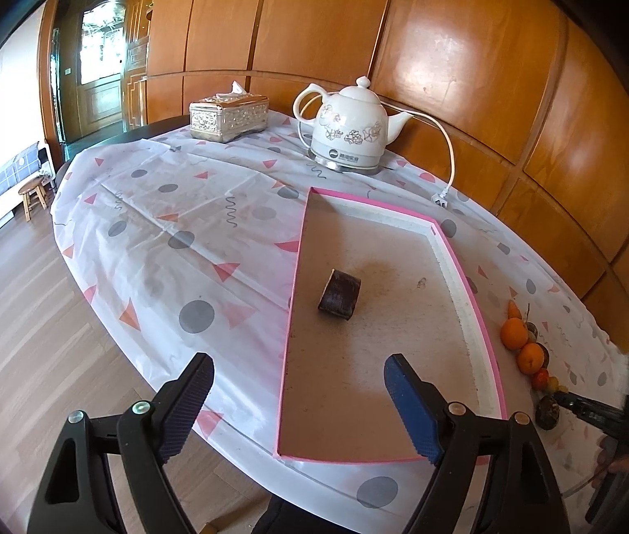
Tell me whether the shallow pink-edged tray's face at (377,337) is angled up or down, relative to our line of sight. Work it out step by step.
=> Normal (right, down, forward): (0.20, -0.70, -0.69)
Result: up
